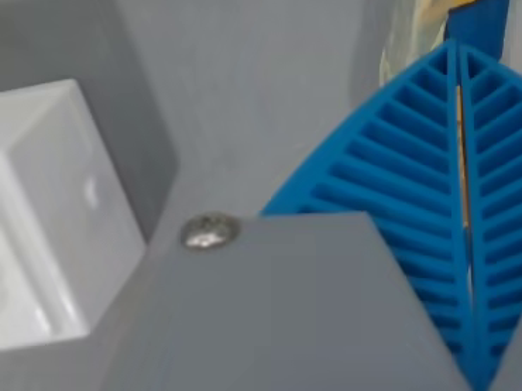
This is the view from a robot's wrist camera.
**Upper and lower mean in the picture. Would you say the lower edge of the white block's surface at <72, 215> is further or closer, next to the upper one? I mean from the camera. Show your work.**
Normal (right, down, forward): x=0.93, y=-0.14, z=-0.35
Result: Closer

